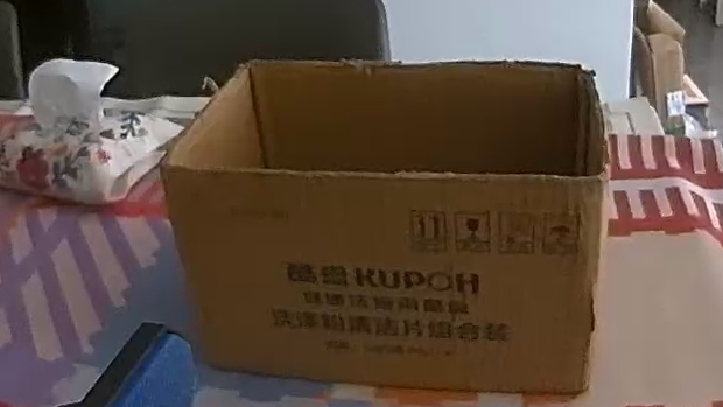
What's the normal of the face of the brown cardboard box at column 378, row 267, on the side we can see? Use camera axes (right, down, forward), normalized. (-0.22, 0.55, -0.81)
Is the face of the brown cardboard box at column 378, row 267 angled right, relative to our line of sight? nope
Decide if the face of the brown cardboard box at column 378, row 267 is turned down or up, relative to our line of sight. down
